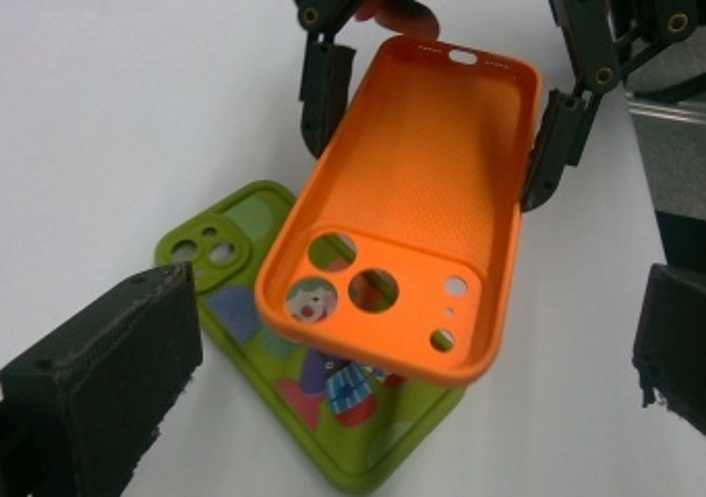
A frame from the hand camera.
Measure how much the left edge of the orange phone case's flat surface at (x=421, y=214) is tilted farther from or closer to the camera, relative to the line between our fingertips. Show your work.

Normal (right, down, forward): (-0.01, -0.53, -0.85)
Line between the fingertips: (1.00, 0.00, -0.05)
Result: 2 deg closer

